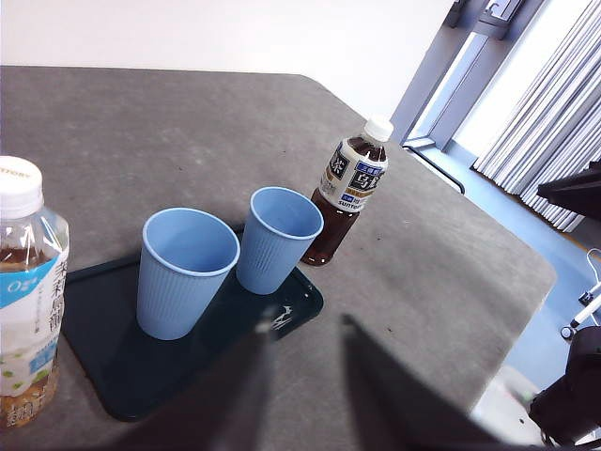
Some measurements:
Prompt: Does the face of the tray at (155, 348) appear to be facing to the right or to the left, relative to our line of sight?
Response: to the right

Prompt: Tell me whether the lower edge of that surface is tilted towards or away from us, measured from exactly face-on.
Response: towards us

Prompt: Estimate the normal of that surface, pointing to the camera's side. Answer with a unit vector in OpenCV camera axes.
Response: (0.38, -0.73, -0.57)

